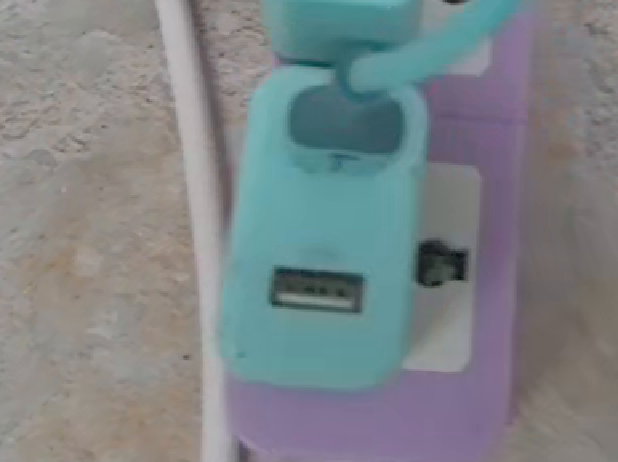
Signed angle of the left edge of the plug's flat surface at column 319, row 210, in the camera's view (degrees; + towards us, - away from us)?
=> -3
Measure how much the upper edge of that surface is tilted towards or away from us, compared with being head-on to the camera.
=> Away by 6 degrees.
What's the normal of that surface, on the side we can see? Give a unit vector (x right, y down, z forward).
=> [-0.06, -0.08, -0.99]
